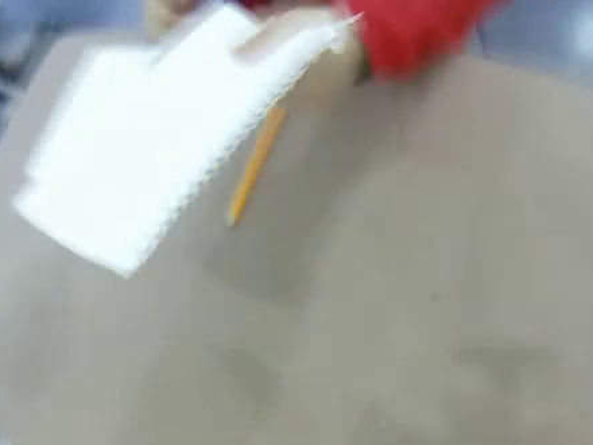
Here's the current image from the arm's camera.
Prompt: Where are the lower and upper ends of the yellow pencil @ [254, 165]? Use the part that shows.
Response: [229, 225] and [281, 105]

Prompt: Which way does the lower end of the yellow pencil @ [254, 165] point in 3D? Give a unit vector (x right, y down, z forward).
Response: x=-0.34, y=0.91, z=-0.25

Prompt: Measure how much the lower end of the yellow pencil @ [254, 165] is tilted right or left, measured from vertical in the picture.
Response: Left by 23 degrees

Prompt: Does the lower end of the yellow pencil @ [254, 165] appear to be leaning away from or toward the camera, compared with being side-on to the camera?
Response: Toward

